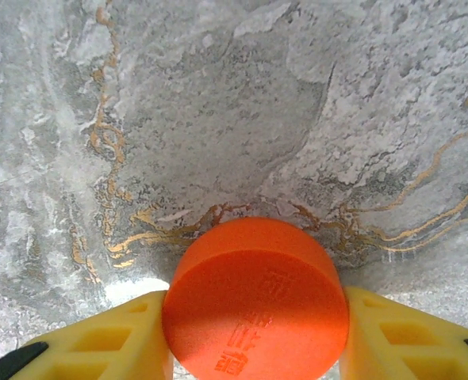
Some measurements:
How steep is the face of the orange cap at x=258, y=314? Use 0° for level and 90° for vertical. 2°
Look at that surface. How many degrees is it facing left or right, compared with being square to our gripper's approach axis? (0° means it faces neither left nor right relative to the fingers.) left by 1°
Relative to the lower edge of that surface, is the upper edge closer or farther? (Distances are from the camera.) closer
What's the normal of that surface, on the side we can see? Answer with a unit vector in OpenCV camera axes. x=-0.07, y=0.31, z=-0.95
